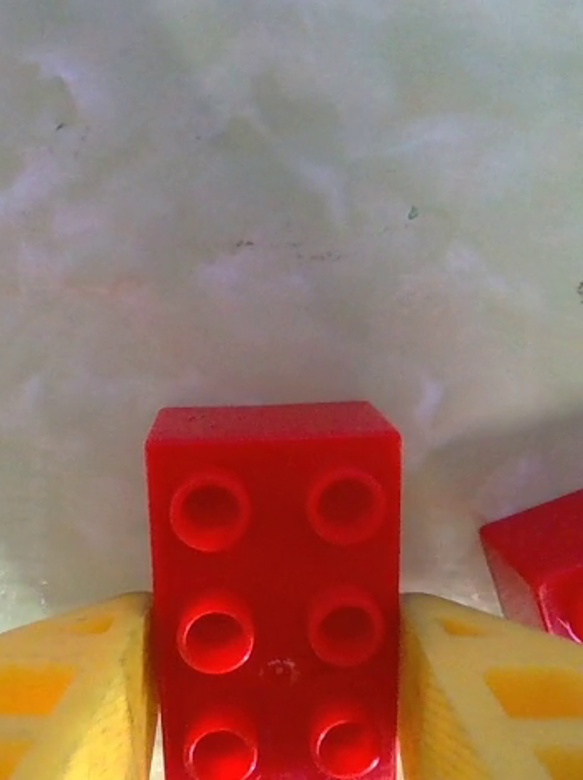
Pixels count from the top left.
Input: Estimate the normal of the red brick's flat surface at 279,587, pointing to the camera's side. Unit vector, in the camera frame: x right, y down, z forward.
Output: [0.08, 0.17, -0.98]
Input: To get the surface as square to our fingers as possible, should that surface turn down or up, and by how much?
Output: Turn it down by 20°.
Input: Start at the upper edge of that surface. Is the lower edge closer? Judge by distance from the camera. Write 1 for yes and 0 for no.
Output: 0
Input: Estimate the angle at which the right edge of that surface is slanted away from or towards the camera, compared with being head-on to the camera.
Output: Away from the camera by 4°.
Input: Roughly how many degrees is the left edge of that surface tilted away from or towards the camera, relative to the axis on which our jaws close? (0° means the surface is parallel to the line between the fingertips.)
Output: Towards the camera by 4°.
